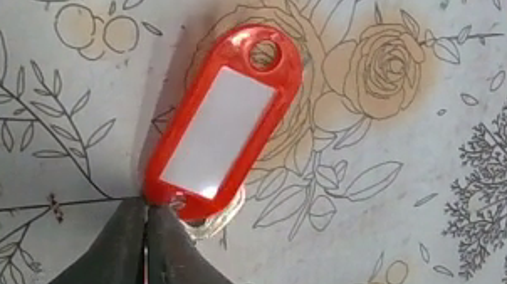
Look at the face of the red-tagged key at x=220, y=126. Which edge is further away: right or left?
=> Right
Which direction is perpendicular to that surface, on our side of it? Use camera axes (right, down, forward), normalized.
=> [0.43, 0.25, -0.87]
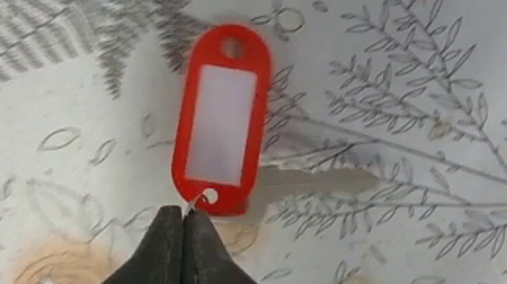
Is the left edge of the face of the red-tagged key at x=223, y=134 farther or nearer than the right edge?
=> Nearer
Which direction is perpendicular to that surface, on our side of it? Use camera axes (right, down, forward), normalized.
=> [0.23, 0.02, -0.97]
